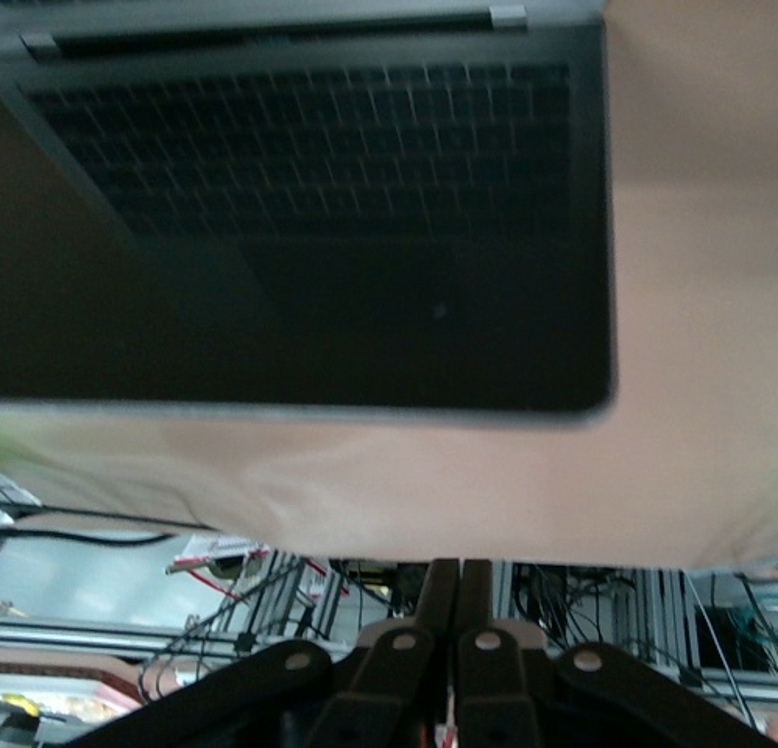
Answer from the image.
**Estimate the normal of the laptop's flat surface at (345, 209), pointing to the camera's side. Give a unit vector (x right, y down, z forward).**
[-0.24, -0.63, -0.74]

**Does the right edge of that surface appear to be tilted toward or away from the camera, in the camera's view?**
toward

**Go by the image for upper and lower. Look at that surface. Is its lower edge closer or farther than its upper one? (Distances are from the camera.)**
closer

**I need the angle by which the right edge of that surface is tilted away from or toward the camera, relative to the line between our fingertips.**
toward by 5 degrees

